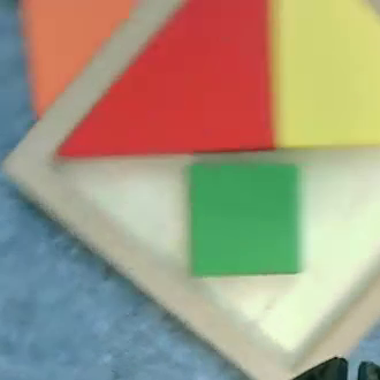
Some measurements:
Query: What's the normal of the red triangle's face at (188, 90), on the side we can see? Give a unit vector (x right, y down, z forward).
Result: (-0.28, -0.03, -0.96)
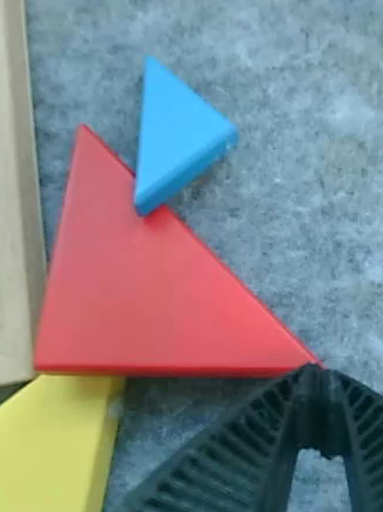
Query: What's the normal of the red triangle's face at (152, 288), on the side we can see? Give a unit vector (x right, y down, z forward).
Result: (-0.23, -0.34, -0.91)
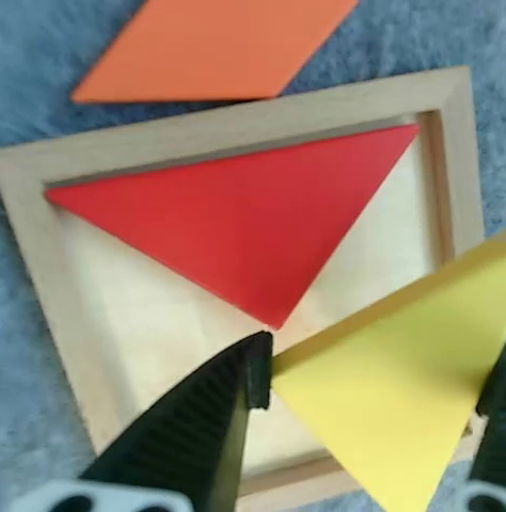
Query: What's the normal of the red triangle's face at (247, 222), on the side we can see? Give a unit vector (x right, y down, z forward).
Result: (0.07, 0.23, -0.97)
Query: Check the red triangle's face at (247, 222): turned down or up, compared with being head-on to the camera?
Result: down
